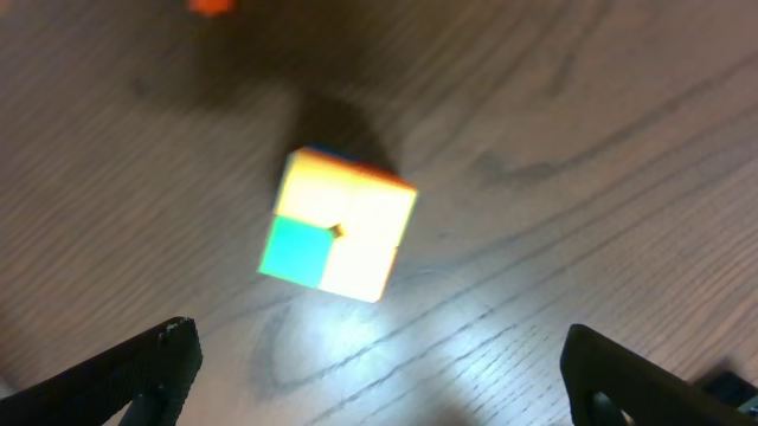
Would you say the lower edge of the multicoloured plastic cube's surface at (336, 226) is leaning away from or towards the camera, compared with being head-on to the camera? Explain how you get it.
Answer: Normal (right, down, forward): [0.09, 0.24, -0.97]
Result: Away from the camera
